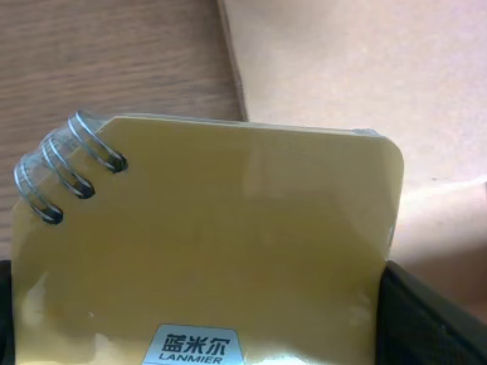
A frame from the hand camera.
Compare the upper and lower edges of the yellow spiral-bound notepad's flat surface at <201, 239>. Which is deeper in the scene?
the lower edge
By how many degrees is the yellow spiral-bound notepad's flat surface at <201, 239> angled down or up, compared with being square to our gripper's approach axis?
20° up
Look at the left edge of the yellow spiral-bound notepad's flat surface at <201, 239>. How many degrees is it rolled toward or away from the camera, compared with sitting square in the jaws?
1° toward the camera
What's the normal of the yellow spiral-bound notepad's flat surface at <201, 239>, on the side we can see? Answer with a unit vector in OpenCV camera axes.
x=0.14, y=0.20, z=-0.97
